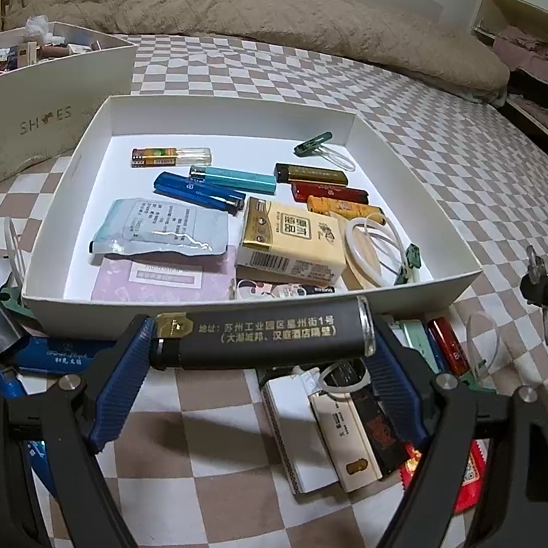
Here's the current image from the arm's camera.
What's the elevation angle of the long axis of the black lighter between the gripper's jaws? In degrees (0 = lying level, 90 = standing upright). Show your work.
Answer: Ends: right (372, 321); left (149, 345)
Axis, left to right (right, down, forward): x=0.99, y=-0.12, z=-0.01
Up: x=0.22, y=-0.60, z=-0.77
Result: 17°
